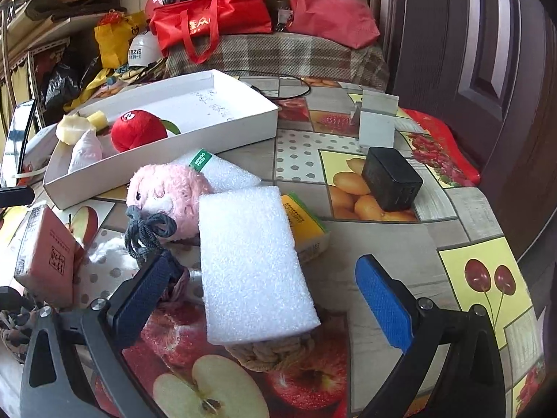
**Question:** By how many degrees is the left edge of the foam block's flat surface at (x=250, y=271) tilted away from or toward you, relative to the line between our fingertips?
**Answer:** Away from me by 1°.

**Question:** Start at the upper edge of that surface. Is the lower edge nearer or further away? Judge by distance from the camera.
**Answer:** Nearer.

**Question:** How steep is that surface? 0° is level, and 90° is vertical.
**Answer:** 8°.

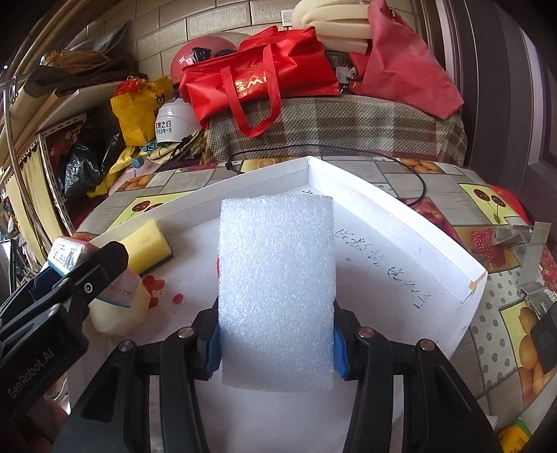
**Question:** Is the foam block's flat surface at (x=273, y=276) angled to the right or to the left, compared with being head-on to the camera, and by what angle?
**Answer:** To the left by 4°.

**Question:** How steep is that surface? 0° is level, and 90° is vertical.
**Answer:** 33°.

